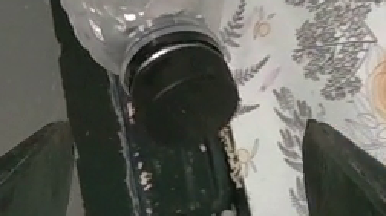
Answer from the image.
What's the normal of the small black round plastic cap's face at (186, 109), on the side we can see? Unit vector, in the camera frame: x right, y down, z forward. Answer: x=0.22, y=0.65, z=-0.73
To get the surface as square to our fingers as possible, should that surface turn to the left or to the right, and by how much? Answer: Turn it 13 degrees left
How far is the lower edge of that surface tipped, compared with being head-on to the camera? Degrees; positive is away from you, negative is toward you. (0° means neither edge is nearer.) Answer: 42
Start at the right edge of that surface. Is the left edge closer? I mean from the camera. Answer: Yes
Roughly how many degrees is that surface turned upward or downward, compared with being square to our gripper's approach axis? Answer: 13 degrees up
